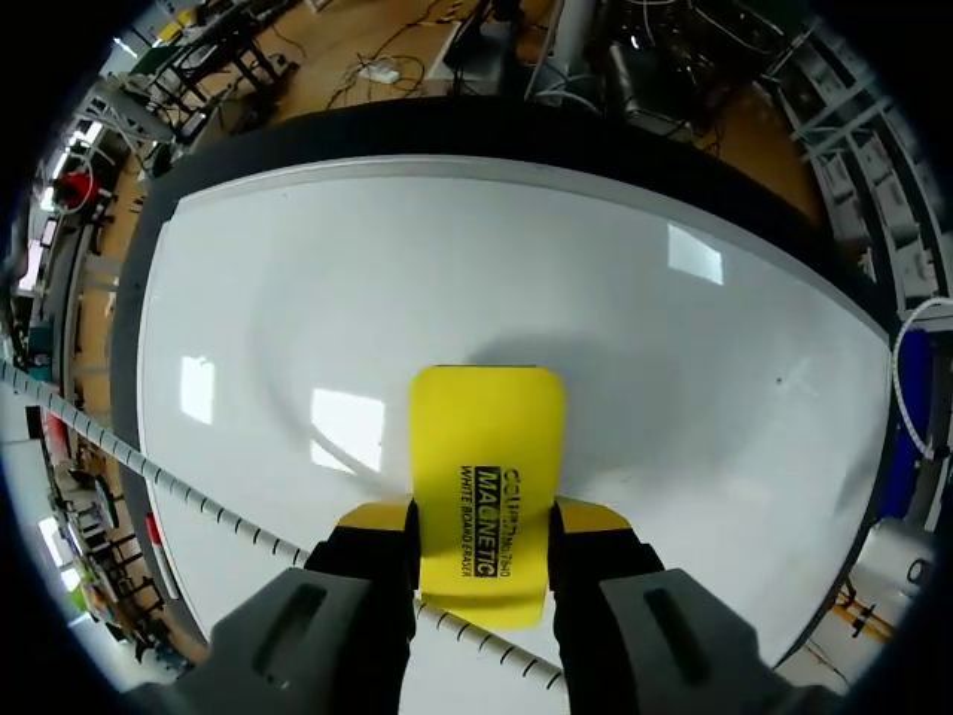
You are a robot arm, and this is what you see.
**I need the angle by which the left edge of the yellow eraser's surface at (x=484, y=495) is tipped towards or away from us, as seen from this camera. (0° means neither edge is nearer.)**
towards by 2 degrees

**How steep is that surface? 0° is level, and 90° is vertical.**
3 degrees

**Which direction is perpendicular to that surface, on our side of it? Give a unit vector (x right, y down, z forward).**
(0.00, -0.04, -1.00)

